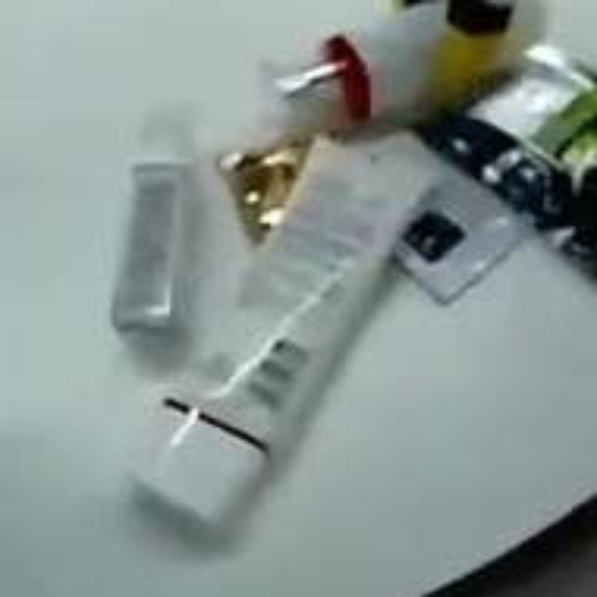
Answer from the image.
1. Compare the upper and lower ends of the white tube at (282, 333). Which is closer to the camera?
the lower end
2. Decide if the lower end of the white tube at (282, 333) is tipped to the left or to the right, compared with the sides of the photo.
to the left
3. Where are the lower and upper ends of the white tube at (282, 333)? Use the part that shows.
(172, 510) and (380, 144)
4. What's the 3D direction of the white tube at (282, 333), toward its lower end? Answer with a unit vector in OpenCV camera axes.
x=-0.40, y=0.78, z=-0.49
